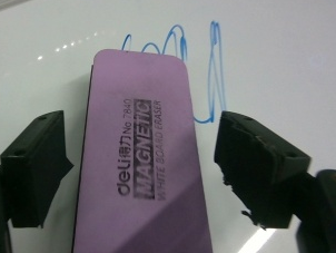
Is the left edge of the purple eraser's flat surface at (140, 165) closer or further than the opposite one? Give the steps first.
Normal (right, down, forward): x=0.28, y=-0.48, z=-0.83
Result: closer
